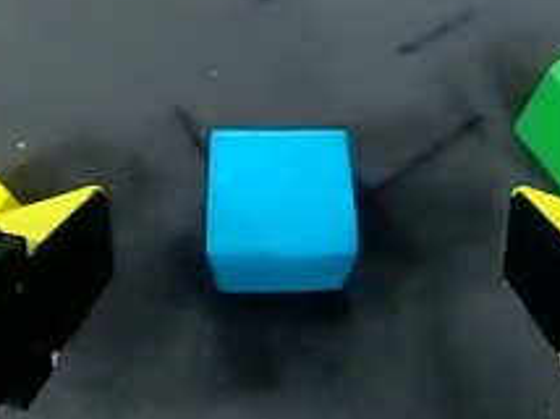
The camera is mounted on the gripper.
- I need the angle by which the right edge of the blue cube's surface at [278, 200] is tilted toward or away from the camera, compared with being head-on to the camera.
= 0 deg
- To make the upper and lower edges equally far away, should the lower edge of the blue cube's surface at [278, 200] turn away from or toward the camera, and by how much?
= turn it 23 deg away from the camera
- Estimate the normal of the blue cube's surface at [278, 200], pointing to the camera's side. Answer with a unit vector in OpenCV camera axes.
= [0.01, -0.38, -0.92]
